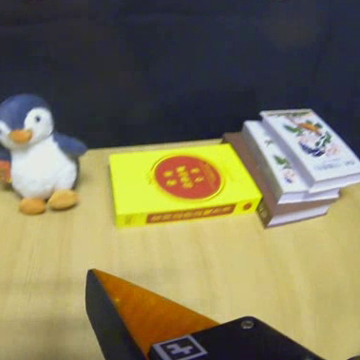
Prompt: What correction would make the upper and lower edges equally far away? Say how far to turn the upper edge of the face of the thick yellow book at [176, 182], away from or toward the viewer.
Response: Turn it toward the viewer by 47 deg

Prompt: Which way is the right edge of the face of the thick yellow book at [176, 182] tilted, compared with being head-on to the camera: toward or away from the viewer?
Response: Away

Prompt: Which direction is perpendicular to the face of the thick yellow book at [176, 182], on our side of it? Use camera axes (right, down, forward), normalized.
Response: [0.12, -0.74, -0.66]

